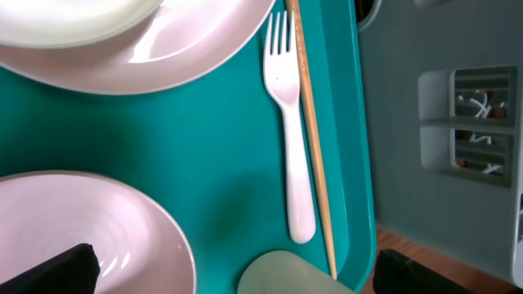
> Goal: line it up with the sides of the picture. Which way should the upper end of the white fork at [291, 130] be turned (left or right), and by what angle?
turn it 8 deg right
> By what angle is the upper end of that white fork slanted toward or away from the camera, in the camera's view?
13 deg toward the camera
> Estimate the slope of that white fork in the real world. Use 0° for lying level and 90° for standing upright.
1 deg
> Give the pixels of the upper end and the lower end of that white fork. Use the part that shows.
[275, 13] and [305, 242]
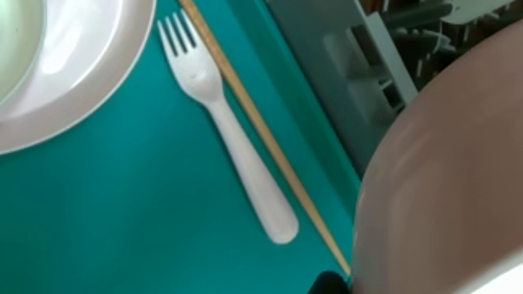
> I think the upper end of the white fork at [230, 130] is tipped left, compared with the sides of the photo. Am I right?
yep
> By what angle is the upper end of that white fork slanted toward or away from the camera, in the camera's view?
10 deg toward the camera
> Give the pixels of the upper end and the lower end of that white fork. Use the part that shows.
[167, 17] and [291, 240]
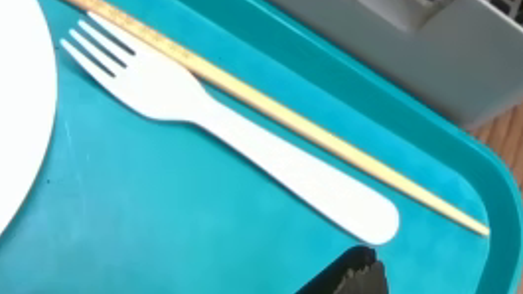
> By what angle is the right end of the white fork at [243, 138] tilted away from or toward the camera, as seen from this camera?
4 deg away from the camera
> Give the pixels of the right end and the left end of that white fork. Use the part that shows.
[396, 231] and [69, 30]
